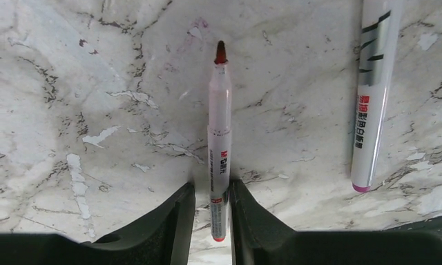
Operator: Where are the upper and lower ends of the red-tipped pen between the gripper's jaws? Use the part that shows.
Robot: (221, 41) and (218, 241)
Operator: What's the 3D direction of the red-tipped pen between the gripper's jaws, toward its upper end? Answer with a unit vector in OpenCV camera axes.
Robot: (0.02, -0.76, -0.65)
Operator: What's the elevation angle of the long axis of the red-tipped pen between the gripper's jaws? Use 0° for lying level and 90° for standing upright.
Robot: 4°.
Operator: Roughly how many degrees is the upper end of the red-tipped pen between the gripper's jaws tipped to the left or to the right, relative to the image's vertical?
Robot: Right by 1°.
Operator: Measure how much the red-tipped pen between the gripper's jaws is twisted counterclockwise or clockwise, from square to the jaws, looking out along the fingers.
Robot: CW by 1°.
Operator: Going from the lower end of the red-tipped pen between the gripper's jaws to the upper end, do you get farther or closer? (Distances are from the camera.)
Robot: Closer.
